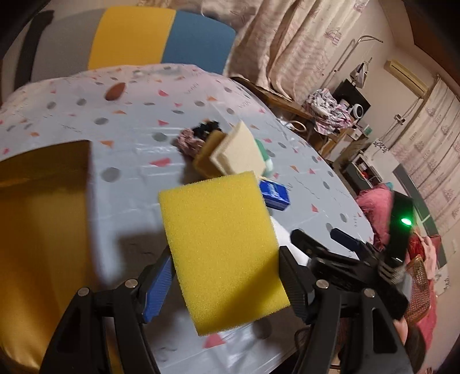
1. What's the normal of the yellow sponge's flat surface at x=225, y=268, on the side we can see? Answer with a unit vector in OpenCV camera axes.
x=0.15, y=-0.33, z=-0.93
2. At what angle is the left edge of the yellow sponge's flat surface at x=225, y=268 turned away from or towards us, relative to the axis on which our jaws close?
towards us by 7 degrees
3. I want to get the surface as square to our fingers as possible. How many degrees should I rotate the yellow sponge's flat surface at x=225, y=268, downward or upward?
turn it downward by 30 degrees
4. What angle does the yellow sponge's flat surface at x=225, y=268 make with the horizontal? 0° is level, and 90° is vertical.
29 degrees
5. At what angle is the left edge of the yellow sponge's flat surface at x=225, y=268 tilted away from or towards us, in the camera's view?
towards us by 7 degrees
